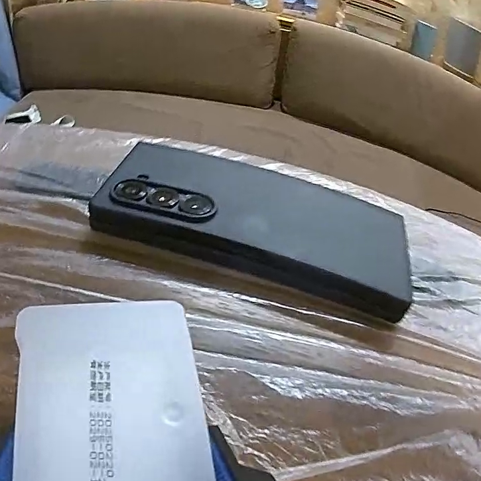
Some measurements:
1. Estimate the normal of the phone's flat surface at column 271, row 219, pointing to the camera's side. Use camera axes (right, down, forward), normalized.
[0.20, -0.76, -0.62]
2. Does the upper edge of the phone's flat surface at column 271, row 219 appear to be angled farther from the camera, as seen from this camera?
Yes
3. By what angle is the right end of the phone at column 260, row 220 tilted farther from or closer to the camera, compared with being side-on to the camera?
0°
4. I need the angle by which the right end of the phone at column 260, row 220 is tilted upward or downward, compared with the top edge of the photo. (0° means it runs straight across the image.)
Down by 17°
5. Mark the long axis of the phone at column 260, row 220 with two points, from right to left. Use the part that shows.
column 418, row 279 and column 94, row 179
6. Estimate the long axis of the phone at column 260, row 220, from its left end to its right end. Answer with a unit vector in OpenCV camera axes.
[0.96, 0.28, -0.03]
